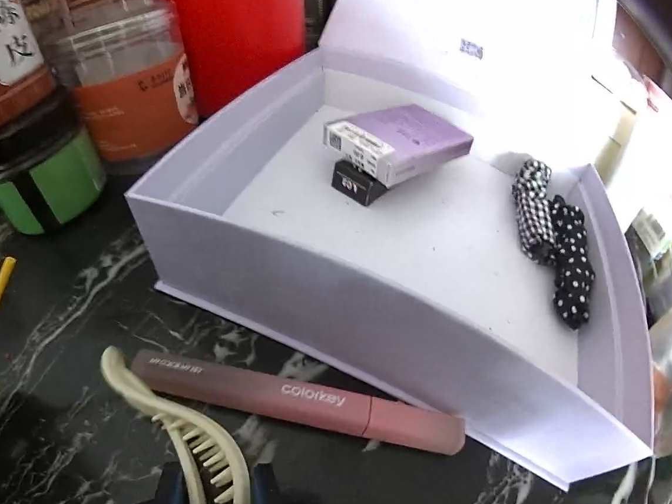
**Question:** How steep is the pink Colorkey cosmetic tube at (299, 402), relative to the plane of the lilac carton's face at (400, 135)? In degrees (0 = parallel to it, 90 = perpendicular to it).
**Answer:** 0°

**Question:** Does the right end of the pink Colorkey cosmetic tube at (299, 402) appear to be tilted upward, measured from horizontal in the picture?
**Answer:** no

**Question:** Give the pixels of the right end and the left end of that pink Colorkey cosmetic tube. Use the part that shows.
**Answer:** (465, 439) and (131, 364)

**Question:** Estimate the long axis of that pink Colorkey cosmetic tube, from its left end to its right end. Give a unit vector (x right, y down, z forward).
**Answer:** [0.99, 0.17, 0.01]

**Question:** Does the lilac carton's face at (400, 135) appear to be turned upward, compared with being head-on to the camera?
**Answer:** yes

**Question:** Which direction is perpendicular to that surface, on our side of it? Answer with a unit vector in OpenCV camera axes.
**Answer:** [0.13, -0.67, -0.73]

